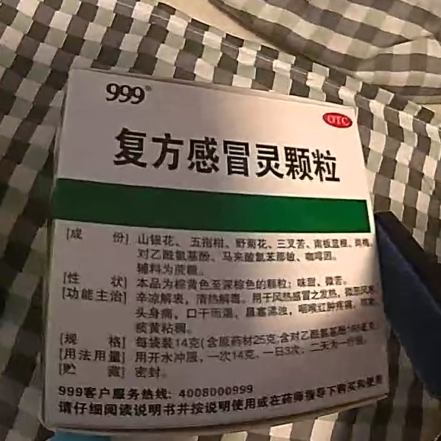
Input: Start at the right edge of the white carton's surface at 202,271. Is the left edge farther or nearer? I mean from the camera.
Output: nearer
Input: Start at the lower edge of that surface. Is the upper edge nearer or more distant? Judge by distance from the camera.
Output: more distant
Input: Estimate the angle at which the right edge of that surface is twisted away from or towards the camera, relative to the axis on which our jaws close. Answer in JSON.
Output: {"direction": "away", "degrees": 14}
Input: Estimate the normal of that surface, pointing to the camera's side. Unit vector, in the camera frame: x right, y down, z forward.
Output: [0.34, -0.24, -0.91]
